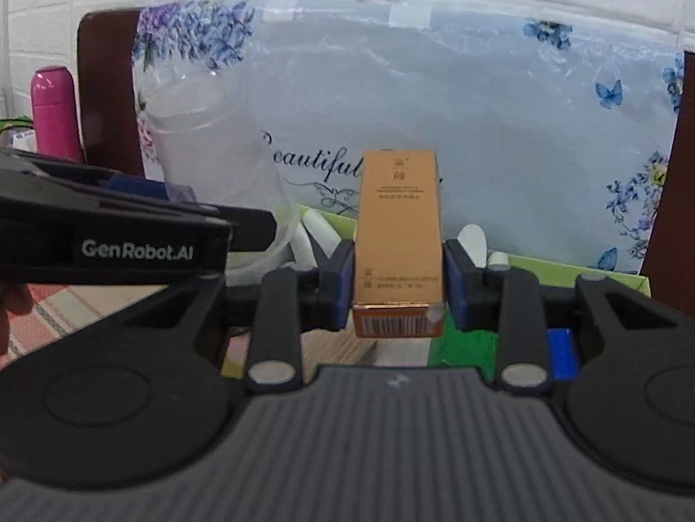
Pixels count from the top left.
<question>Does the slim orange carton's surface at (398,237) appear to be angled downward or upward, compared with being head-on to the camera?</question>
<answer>Up</answer>
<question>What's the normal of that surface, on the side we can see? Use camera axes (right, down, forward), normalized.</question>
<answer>x=-0.16, y=-0.59, z=-0.79</answer>
